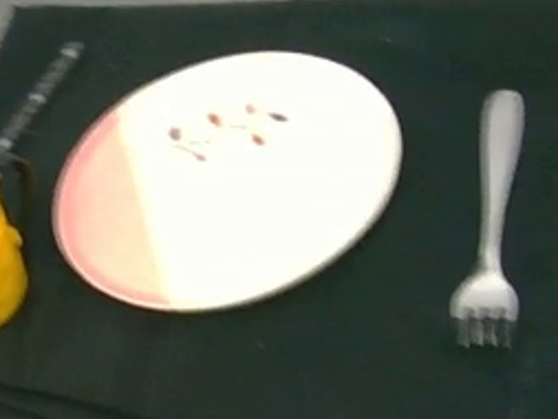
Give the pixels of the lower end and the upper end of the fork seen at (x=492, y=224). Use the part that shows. (x=480, y=348) and (x=506, y=91)
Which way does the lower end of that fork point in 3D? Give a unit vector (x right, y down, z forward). x=-0.08, y=0.75, z=-0.65
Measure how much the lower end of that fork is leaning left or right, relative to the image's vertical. left by 6 degrees
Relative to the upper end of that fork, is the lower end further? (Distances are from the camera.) nope
